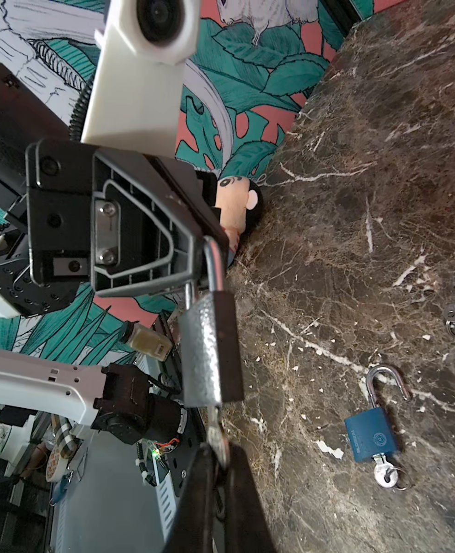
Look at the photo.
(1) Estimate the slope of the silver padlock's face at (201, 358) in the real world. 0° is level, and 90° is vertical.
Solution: 23°
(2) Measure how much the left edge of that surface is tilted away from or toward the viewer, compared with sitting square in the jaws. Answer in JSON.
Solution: {"direction": "away", "degrees": 56}
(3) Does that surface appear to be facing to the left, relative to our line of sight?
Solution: Yes
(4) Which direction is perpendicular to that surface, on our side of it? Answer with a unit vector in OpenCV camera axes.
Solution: [-0.80, -0.07, -0.60]
